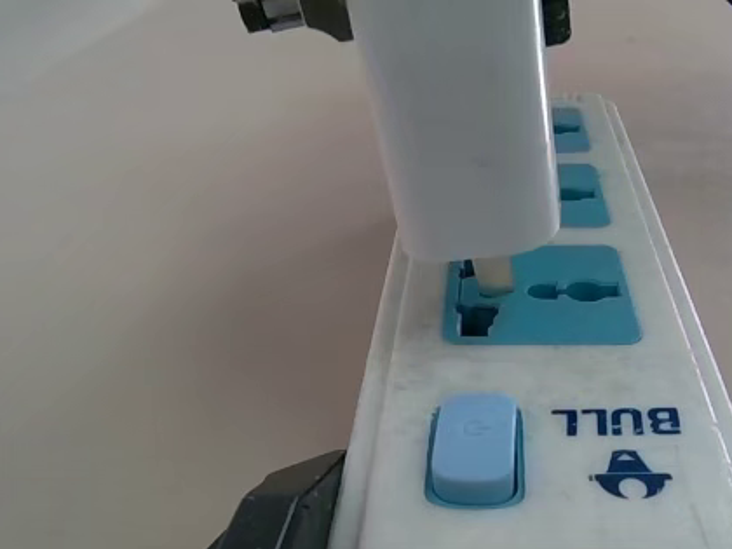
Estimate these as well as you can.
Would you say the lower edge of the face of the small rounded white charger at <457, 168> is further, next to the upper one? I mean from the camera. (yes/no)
yes
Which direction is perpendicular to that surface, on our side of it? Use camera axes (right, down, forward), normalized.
x=-0.02, y=0.72, z=-0.69
